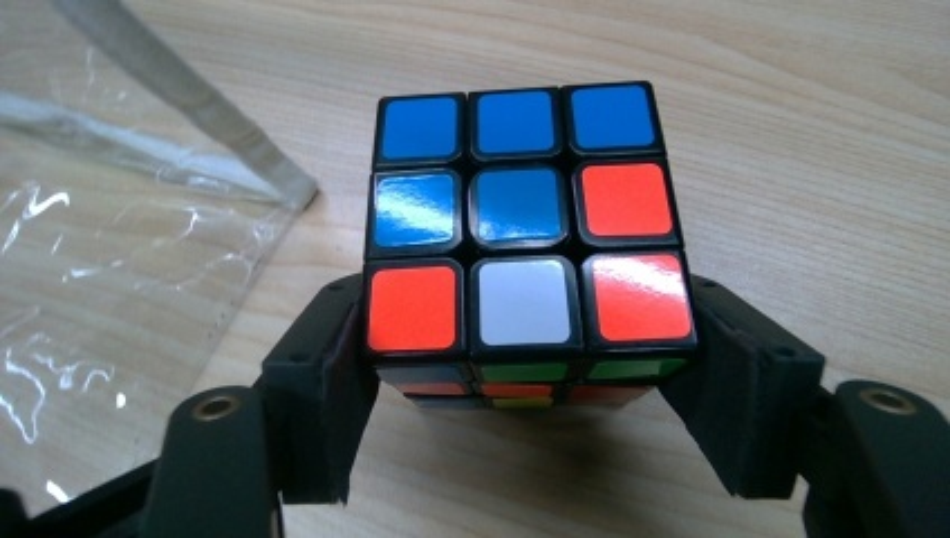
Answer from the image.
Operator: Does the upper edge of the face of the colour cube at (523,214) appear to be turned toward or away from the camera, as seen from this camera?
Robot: away from the camera
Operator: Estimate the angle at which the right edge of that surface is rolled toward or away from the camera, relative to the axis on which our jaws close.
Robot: 5° toward the camera
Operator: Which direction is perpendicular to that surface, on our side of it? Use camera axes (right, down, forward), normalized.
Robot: [-0.08, -0.36, -0.93]
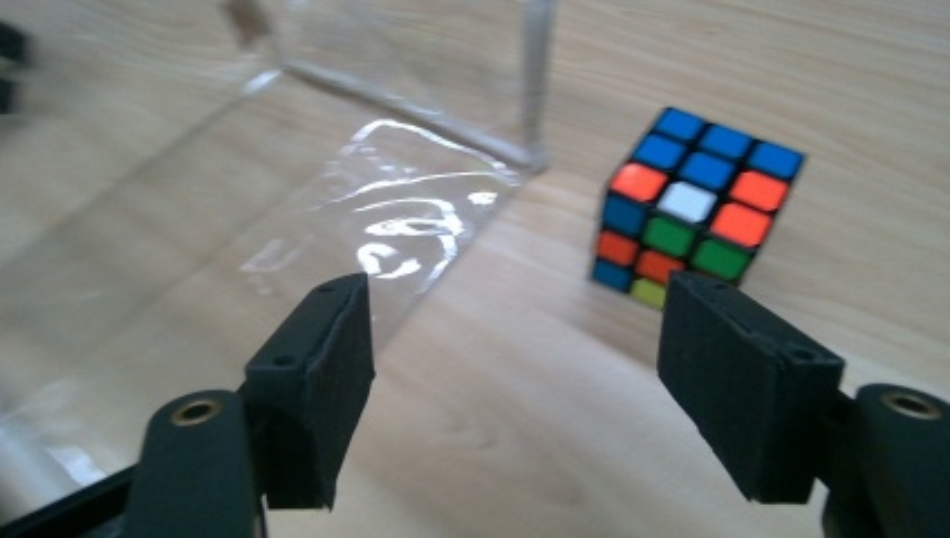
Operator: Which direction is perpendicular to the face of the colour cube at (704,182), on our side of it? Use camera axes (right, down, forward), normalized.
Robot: [-0.08, -0.50, -0.86]
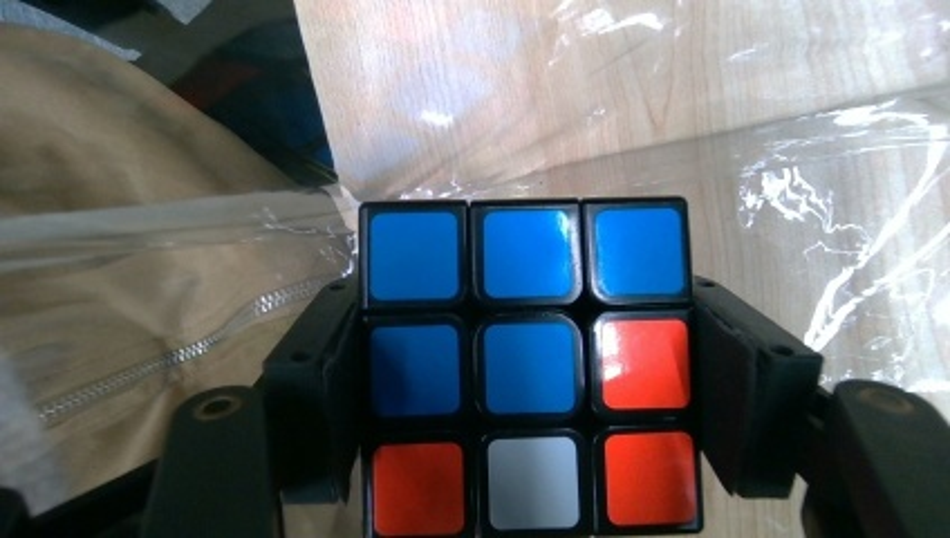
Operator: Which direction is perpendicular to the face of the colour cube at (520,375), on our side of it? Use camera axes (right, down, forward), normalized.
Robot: [0.01, -0.12, -0.99]
